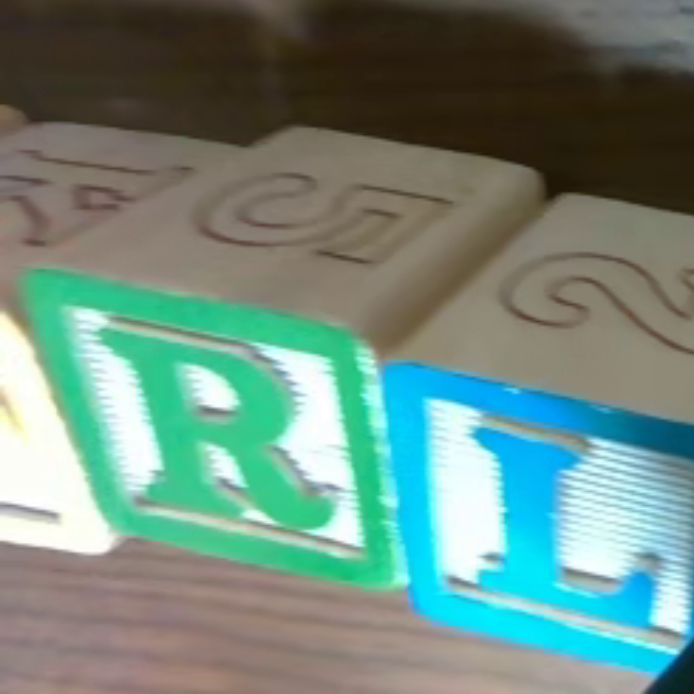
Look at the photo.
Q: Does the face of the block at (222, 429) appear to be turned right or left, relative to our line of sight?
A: Left.
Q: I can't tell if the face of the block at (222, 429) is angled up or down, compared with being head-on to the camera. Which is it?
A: Down.
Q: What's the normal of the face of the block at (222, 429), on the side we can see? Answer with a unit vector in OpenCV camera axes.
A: [-0.56, 0.53, -0.64]
